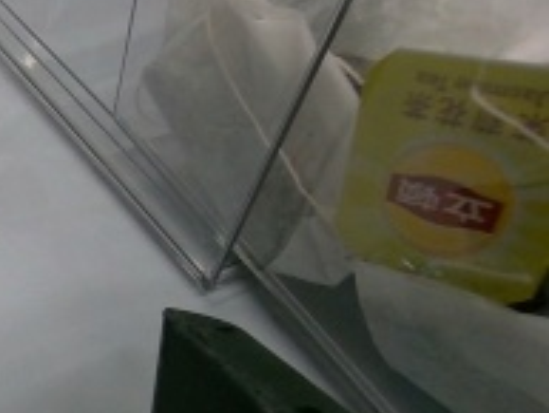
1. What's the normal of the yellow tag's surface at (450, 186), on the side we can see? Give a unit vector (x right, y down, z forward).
x=-0.64, y=0.25, z=-0.73
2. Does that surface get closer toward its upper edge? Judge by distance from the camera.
Yes
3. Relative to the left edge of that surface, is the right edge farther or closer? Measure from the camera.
Closer
